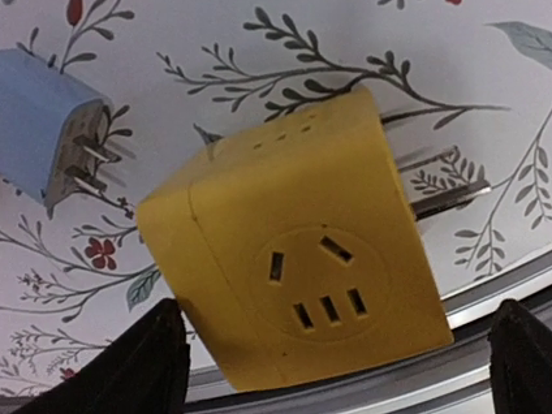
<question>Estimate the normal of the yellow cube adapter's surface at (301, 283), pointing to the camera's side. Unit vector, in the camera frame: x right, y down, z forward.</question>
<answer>[-0.14, 0.35, -0.92]</answer>
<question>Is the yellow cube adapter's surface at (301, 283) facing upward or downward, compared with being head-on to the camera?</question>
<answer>Down.</answer>
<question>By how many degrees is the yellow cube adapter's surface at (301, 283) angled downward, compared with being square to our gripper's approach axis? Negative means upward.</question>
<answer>-18</answer>
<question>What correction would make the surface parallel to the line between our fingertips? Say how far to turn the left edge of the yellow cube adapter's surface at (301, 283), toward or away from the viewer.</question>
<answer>0°.</answer>
